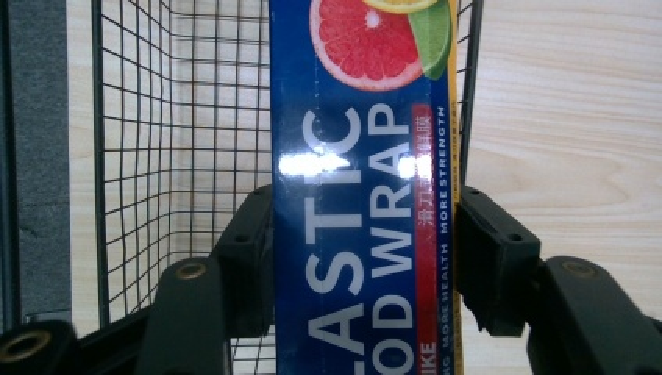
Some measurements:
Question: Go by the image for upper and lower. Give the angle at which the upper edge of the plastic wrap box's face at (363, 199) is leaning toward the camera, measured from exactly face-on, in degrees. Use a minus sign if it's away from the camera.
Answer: 0

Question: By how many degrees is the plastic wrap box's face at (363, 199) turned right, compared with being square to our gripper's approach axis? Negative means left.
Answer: 2

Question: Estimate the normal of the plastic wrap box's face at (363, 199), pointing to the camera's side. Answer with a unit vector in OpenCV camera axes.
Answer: [0.03, -0.03, -1.00]

